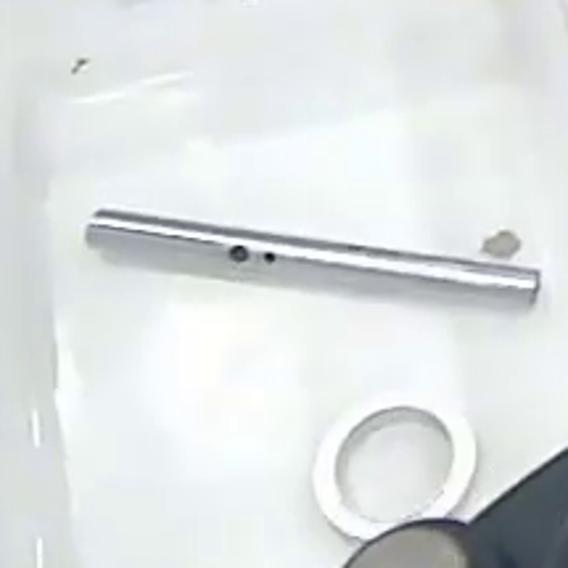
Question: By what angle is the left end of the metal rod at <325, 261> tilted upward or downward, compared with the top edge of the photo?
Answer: 7 deg upward

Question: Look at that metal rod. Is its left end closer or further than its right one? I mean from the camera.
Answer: further

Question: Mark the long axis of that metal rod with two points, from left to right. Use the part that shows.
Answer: <83, 232> and <542, 285>

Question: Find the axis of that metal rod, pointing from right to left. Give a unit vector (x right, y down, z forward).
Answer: (-0.94, -0.19, 0.30)

